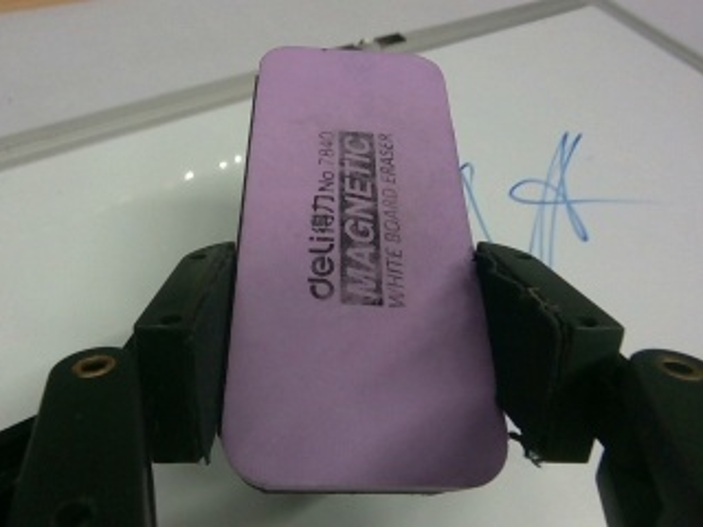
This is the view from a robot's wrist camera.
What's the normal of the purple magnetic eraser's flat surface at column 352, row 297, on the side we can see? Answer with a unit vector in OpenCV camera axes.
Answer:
[0.16, -0.42, -0.89]
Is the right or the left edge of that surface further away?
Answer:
Right.
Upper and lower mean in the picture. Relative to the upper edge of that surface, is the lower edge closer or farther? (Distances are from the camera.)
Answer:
Closer.
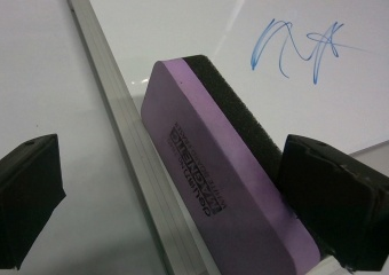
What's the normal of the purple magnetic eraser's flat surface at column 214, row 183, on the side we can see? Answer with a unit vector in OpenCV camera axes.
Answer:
[-0.75, 0.23, -0.63]
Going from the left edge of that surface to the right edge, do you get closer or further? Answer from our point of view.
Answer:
Closer.
